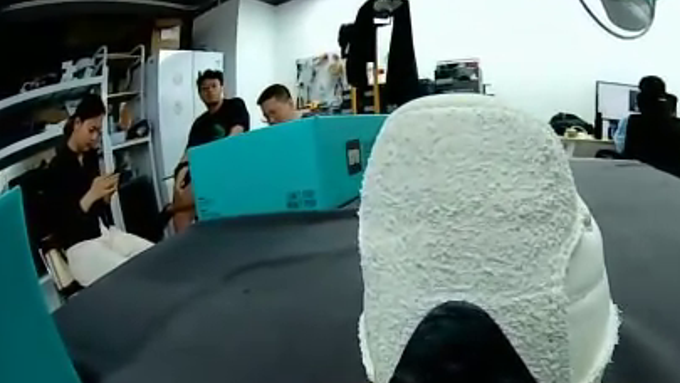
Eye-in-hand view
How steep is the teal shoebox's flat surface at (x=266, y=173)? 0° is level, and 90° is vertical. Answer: 90°.
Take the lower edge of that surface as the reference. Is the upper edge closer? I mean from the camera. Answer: Yep.
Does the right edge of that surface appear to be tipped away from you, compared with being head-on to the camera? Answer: Nope.
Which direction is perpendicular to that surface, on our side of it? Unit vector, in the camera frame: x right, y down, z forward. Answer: x=-0.46, y=0.21, z=-0.86
